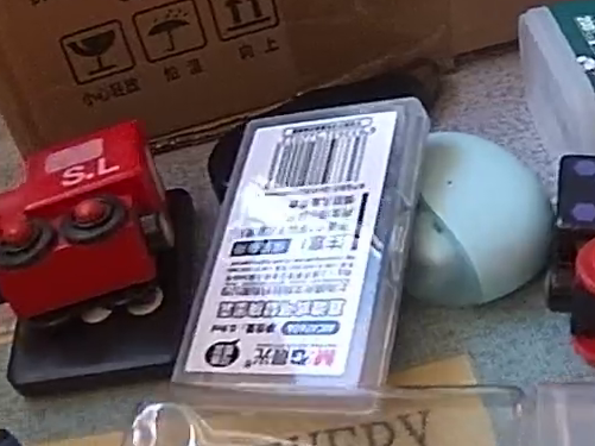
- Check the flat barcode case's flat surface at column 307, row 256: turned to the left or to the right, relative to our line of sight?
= to the left
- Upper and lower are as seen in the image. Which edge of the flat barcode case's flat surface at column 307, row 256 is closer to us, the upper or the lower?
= the lower edge
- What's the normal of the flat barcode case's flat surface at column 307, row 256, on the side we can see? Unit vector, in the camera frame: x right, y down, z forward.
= x=-0.44, y=-0.54, z=-0.72
